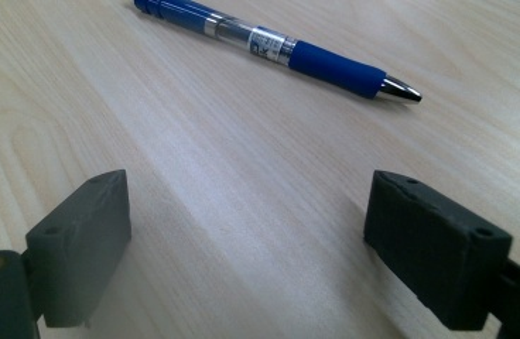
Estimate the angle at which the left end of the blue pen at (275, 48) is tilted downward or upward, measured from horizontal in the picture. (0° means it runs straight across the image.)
19° upward
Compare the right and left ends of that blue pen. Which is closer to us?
the right end
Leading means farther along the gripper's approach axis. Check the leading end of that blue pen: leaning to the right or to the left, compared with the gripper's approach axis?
to the left
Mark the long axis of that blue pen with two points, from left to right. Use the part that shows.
(135, 0) and (419, 99)
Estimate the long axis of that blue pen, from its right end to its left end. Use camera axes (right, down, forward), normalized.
[-0.90, -0.42, 0.14]
